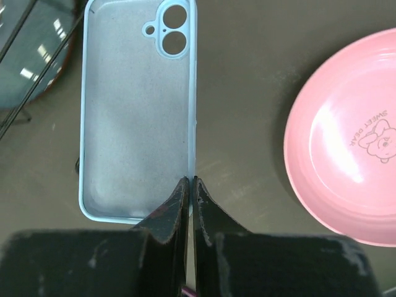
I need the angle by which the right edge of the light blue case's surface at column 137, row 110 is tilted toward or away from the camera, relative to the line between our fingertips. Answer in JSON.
{"direction": "toward", "degrees": 8}
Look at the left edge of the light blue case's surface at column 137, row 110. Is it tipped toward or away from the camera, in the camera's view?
away
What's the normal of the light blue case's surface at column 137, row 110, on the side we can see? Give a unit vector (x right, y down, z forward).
x=-0.12, y=-0.04, z=-0.99
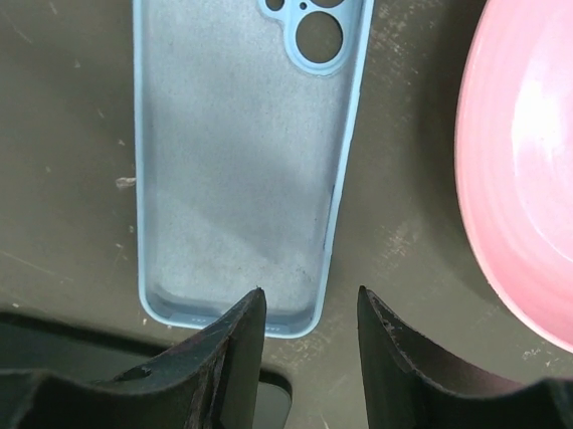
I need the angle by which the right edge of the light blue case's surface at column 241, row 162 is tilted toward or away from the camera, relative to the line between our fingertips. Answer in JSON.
{"direction": "away", "degrees": 2}
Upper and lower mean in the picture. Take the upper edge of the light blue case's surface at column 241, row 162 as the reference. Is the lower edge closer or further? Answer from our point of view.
further
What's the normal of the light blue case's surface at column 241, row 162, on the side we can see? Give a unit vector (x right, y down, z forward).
x=-0.04, y=0.31, z=-0.95
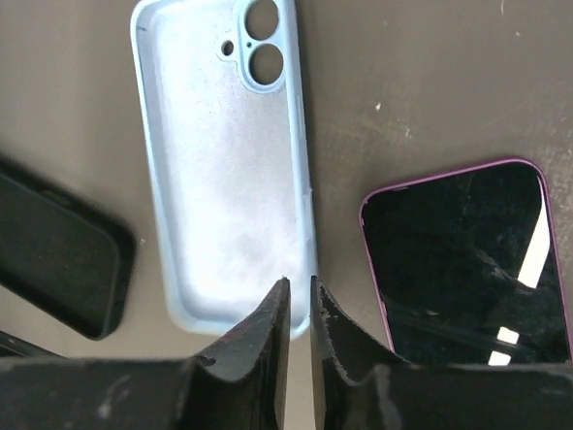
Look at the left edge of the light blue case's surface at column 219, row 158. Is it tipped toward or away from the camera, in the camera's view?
away
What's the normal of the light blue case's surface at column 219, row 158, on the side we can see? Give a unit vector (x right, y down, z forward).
x=-0.35, y=0.19, z=-0.92
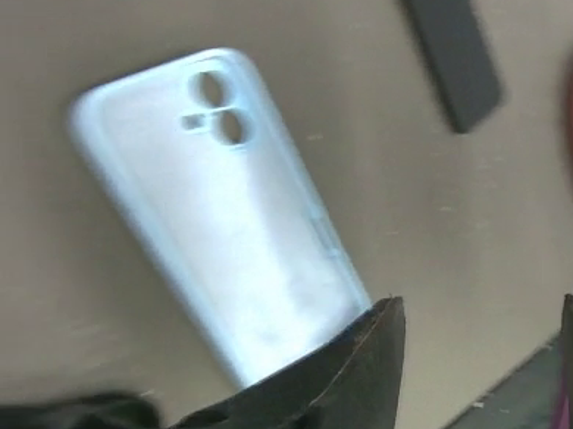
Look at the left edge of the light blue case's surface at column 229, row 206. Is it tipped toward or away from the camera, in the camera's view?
toward
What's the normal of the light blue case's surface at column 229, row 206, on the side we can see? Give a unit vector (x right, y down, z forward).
x=0.57, y=-0.08, z=-0.81
